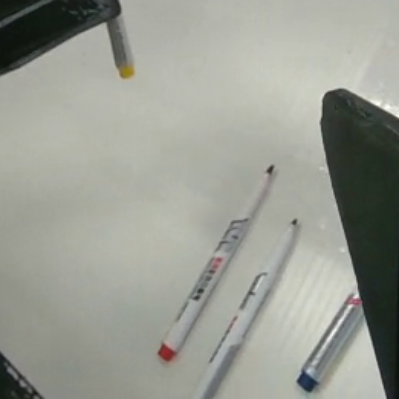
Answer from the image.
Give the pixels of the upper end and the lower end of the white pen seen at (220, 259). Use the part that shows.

(274, 166) and (162, 358)

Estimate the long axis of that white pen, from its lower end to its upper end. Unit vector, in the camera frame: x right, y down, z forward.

(0.53, -0.84, 0.10)

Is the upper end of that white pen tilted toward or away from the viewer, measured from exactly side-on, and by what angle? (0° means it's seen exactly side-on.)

2 degrees away

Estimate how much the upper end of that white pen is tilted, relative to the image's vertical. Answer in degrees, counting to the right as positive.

30

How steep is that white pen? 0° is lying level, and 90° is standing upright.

2 degrees

